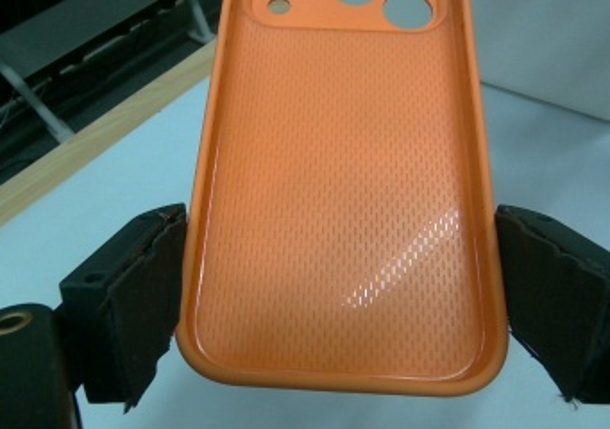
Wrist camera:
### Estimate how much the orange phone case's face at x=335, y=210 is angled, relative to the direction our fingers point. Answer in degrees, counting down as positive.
-35

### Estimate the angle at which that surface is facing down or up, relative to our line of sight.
18 degrees up

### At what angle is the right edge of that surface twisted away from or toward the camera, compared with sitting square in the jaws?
2 degrees toward

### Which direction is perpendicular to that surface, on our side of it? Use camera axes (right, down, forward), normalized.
(-0.02, -0.30, -0.95)

